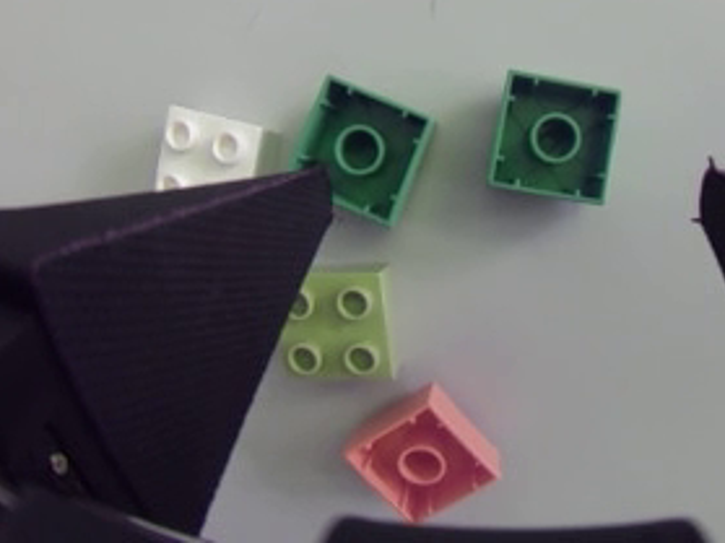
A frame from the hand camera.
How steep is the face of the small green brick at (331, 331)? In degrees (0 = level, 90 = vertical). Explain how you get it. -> Normal (right, down, forward): x=-0.19, y=0.15, z=-0.97
Up: x=-0.19, y=0.15, z=-0.97
Result: 0 degrees
